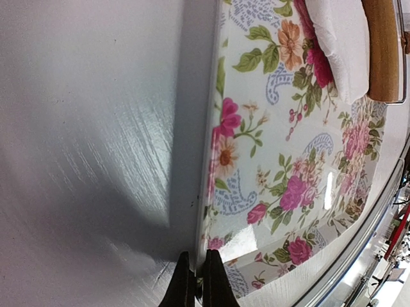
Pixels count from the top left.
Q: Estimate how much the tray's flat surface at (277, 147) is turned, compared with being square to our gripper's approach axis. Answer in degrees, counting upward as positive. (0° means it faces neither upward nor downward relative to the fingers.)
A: 7
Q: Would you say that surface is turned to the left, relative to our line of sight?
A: no
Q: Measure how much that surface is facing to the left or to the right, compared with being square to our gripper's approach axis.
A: 28 degrees right
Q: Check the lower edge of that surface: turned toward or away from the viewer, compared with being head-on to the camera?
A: away
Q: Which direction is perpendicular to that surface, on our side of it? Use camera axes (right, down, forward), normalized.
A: x=0.49, y=0.29, z=-0.83
